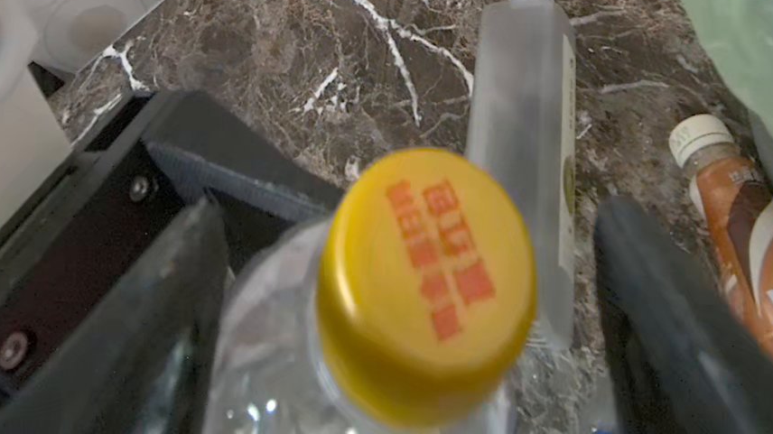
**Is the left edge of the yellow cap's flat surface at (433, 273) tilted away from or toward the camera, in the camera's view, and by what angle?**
toward by 7°

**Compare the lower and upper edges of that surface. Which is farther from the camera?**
upper

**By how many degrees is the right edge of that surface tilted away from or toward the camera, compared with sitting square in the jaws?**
away by 4°

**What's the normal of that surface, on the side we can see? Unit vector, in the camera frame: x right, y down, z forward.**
(0.05, -0.28, -0.96)

